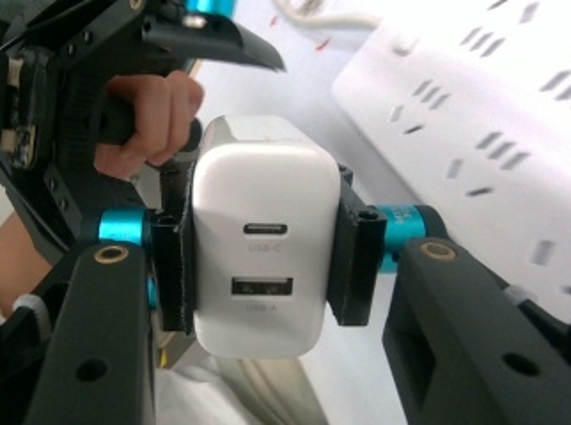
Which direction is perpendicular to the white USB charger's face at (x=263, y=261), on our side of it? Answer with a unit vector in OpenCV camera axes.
[0.15, 0.36, -0.92]
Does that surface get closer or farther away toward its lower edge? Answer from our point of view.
farther away
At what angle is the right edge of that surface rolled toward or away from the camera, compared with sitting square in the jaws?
0°
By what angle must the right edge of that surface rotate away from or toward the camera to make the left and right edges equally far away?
turn it toward the camera by 6°
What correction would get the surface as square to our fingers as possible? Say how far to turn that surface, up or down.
turn it up by 3°
